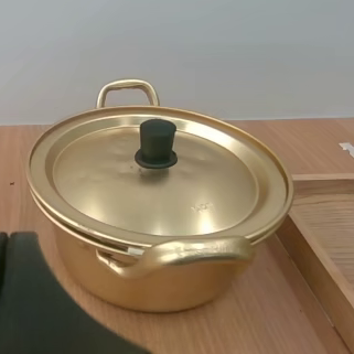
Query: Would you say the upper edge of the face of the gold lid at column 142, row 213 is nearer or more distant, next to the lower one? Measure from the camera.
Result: more distant
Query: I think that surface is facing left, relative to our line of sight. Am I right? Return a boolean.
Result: false
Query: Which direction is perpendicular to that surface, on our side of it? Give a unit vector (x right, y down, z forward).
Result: (0.14, -0.82, -0.55)
